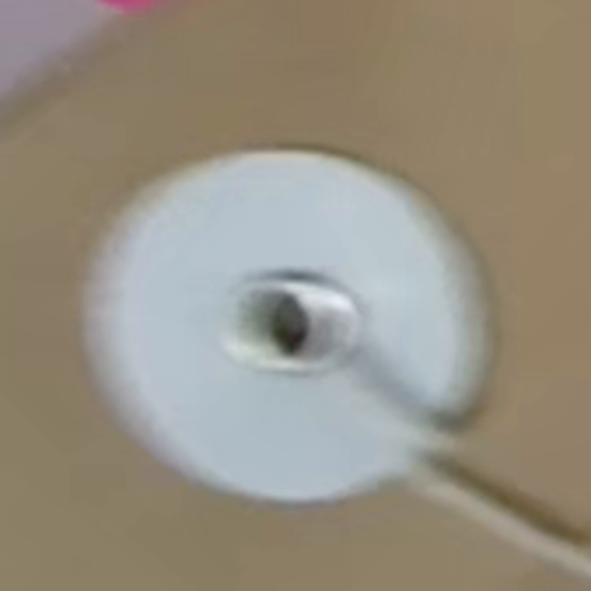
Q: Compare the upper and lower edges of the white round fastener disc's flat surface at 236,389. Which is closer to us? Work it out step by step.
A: Normal (right, down, forward): x=-0.48, y=0.47, z=-0.74
Result: The upper edge.
